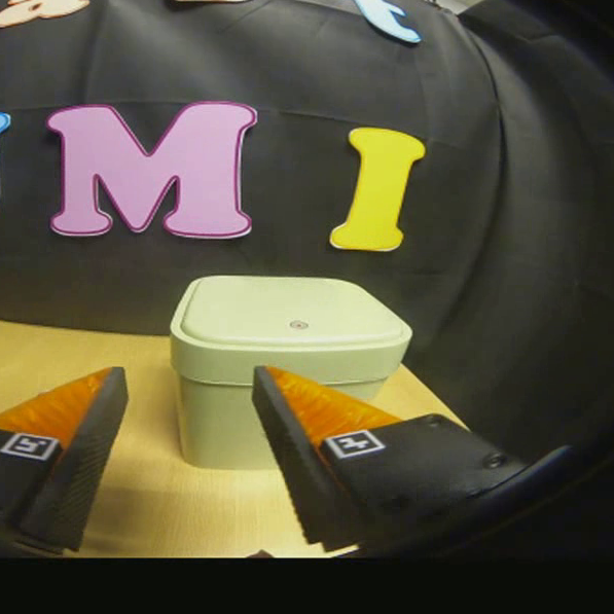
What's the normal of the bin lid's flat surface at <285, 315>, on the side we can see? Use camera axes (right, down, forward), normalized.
[0.12, -0.93, -0.36]
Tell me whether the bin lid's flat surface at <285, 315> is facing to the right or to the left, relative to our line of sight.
right
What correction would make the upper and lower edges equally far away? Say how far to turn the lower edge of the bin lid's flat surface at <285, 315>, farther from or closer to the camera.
turn it farther from the camera by 67 degrees
